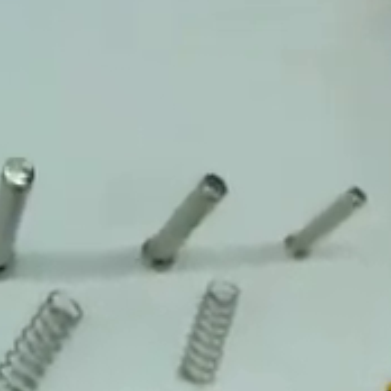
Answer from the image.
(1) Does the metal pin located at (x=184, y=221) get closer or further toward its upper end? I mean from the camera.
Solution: closer
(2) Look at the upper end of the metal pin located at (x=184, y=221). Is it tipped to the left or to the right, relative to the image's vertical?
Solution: right
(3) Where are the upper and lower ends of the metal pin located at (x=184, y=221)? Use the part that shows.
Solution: (x=220, y=177) and (x=149, y=266)
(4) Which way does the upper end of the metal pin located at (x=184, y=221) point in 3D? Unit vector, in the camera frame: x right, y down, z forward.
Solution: x=0.47, y=-0.57, z=-0.68
